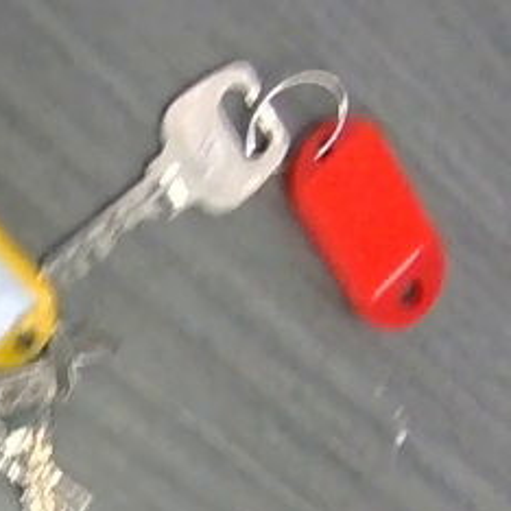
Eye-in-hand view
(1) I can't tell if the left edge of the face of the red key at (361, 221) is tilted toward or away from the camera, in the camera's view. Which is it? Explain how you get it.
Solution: Normal (right, down, forward): [0.51, 0.10, -0.85]
Result: toward
